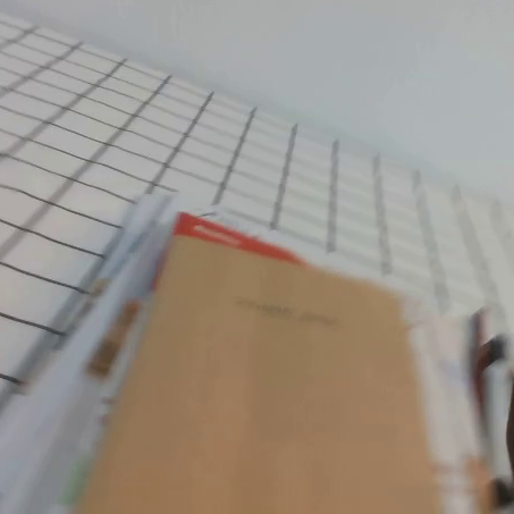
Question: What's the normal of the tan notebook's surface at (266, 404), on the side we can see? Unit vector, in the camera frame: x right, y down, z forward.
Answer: [0.30, -0.81, -0.51]

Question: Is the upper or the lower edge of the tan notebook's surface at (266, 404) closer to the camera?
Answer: the lower edge

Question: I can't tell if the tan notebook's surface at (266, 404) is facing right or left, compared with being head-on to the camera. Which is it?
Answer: right

